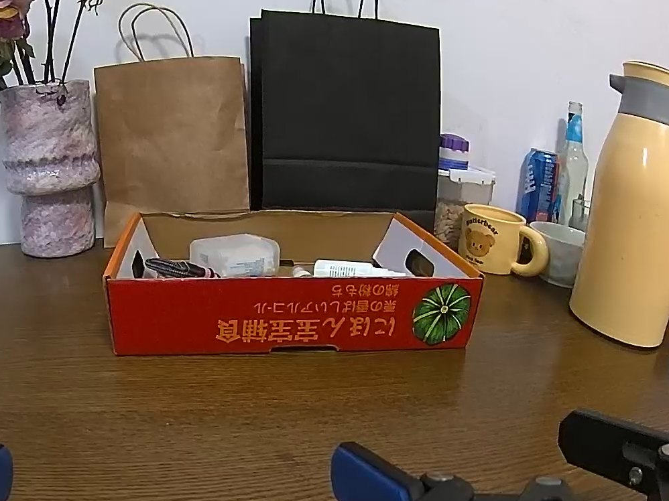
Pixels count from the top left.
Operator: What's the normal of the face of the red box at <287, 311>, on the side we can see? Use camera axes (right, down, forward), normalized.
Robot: x=0.25, y=0.36, z=-0.90
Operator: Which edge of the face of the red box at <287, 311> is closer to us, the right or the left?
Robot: Left
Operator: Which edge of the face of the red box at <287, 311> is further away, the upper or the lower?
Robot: Lower
